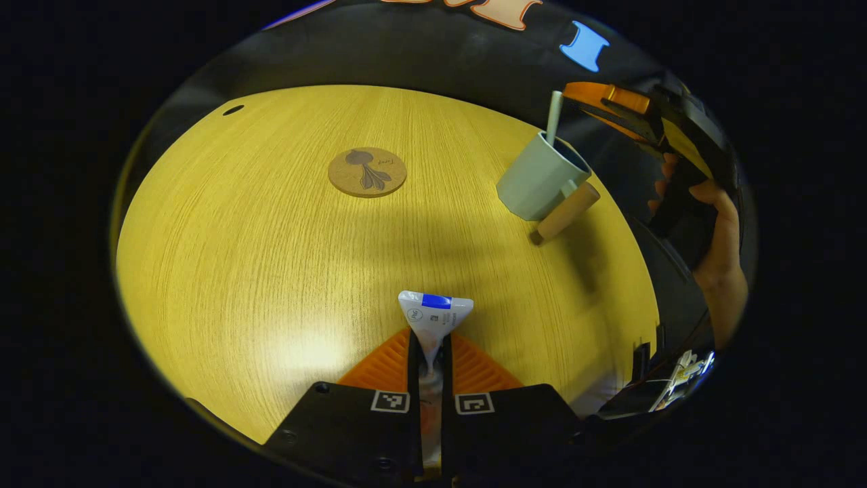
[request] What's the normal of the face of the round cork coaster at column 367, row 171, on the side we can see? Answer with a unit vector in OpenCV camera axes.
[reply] x=0.27, y=-0.48, z=-0.83
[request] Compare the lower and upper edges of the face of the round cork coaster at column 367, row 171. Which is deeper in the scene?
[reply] upper
